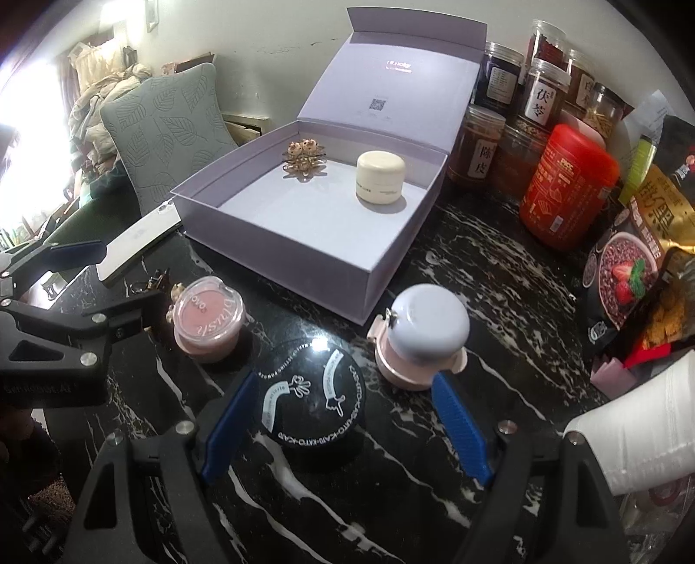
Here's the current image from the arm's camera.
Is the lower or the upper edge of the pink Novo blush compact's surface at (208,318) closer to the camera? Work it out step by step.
Normal (right, down, forward): [0.00, -0.61, -0.79]
Result: lower

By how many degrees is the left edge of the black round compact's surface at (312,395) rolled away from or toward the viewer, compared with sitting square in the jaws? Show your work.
Normal (right, down, forward): [0.04, -0.62, -0.78]
Line between the fingertips: [1.00, 0.00, 0.01]
Result: toward by 2 degrees

